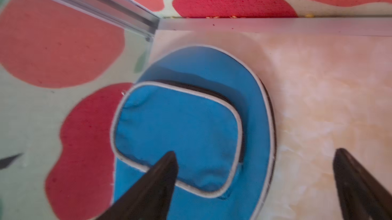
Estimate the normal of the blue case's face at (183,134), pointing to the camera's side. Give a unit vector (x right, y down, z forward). (-0.53, -0.02, -0.85)
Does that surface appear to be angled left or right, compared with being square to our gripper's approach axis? left
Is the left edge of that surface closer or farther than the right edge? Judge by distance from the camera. farther
